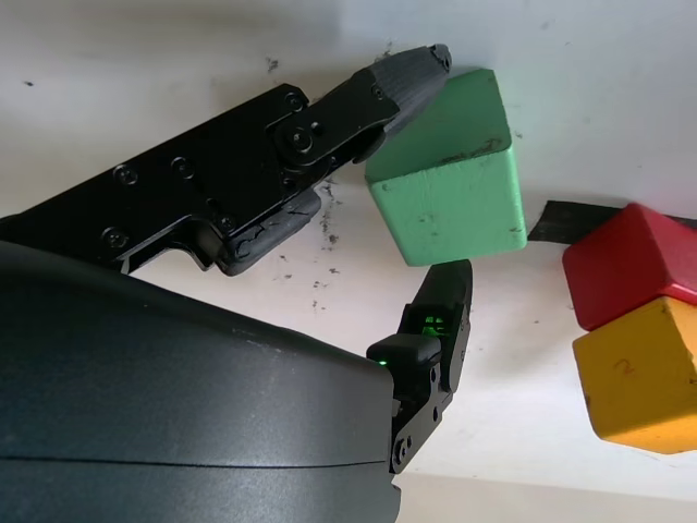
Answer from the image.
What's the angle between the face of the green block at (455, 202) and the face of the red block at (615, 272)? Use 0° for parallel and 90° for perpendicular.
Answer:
90°.
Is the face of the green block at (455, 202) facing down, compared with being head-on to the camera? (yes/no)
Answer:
Yes.
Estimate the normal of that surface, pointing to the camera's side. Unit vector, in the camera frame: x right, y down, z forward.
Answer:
[-0.09, 0.78, -0.62]
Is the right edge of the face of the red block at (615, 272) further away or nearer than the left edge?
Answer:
Nearer.
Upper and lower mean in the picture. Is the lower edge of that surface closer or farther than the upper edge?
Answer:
Closer.
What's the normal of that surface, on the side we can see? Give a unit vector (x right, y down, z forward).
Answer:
[-0.92, -0.29, -0.25]
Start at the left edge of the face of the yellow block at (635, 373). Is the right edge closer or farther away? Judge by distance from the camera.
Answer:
Closer.
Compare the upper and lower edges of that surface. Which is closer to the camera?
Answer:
Lower.
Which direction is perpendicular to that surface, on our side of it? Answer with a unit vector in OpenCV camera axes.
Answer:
[-0.93, -0.25, -0.27]
